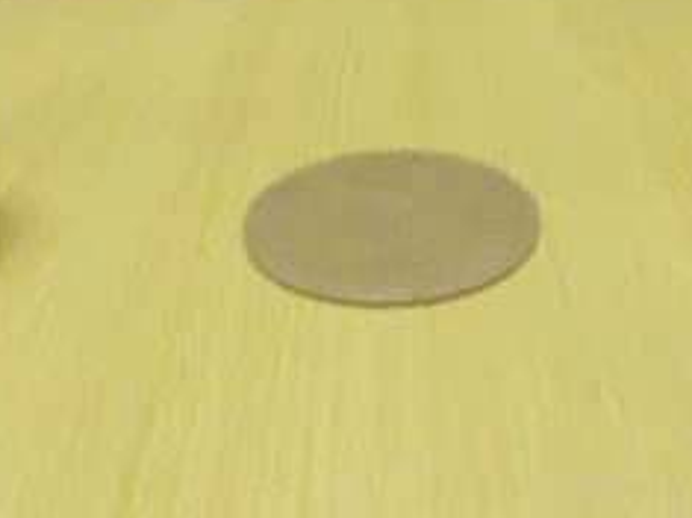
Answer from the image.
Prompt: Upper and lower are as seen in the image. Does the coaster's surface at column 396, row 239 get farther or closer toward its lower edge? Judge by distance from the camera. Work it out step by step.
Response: Normal (right, down, forward): [-0.07, -0.83, -0.56]
Result: closer

